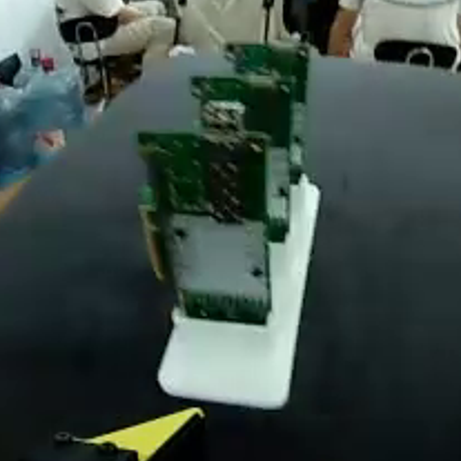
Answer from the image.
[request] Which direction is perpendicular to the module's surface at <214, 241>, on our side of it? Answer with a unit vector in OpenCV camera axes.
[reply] x=-0.22, y=0.58, z=-0.78
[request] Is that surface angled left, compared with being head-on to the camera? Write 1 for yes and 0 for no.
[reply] 1
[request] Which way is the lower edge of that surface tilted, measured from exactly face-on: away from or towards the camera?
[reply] Away from the camera
